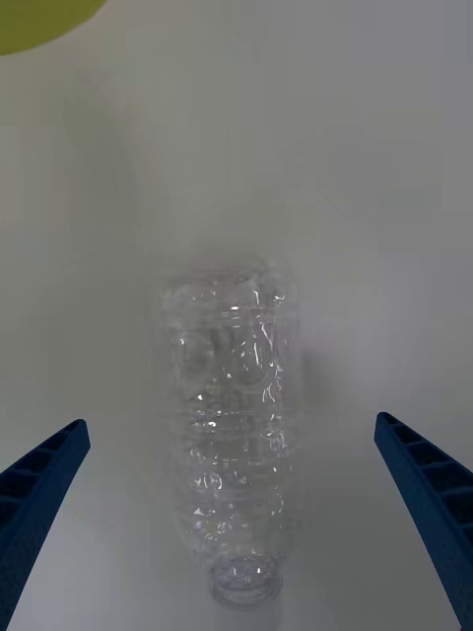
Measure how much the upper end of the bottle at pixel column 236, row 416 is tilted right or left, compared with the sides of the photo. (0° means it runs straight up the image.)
left by 3 degrees
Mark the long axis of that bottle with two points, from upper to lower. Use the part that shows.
column 229, row 258 and column 245, row 608
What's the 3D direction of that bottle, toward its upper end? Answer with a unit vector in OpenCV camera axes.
x=-0.04, y=-1.00, z=-0.02
